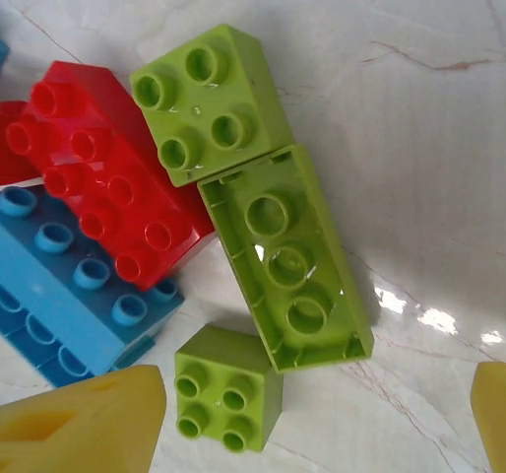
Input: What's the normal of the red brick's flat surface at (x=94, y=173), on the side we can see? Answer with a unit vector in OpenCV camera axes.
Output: (-0.38, 0.28, -0.88)
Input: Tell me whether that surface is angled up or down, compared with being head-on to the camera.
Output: Down
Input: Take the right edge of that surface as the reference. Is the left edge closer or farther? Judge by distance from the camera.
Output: Farther
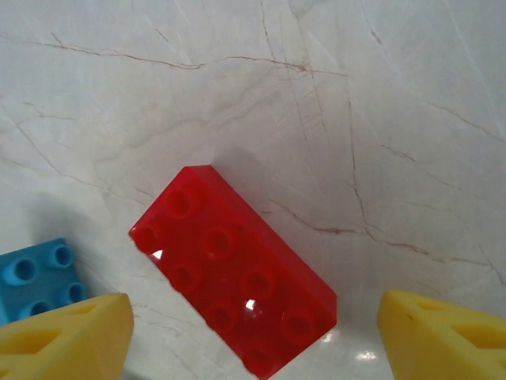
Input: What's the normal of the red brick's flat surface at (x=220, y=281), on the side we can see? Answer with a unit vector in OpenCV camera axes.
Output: (-0.23, 0.08, -0.97)
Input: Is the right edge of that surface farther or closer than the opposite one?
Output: Closer
